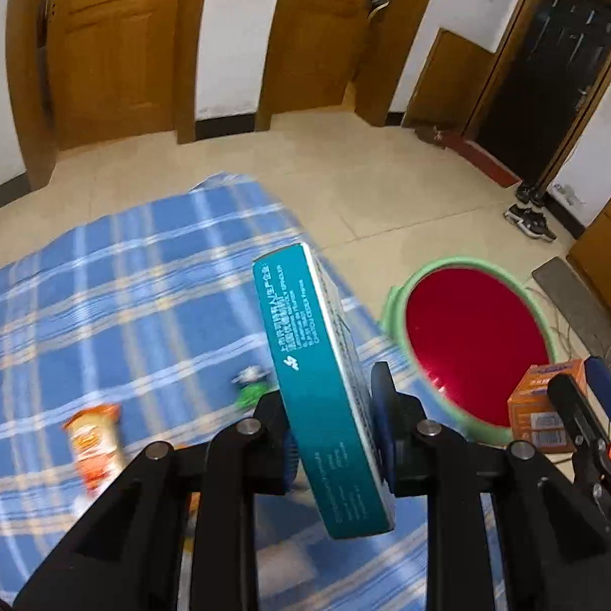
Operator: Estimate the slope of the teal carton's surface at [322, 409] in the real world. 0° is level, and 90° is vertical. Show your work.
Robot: Normal (right, down, forward): x=-0.31, y=-0.19, z=-0.93
Up: x=0.14, y=-0.56, z=-0.82
Result: 35 degrees
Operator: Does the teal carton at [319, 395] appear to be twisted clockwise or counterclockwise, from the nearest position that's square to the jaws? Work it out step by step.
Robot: Ends: upper [279, 247]; lower [368, 538]
Axis, lower to upper (right, down, forward): x=-0.26, y=-0.93, z=0.27
Fingers: x=0.11, y=-0.32, z=0.94
Result: Counterclockwise
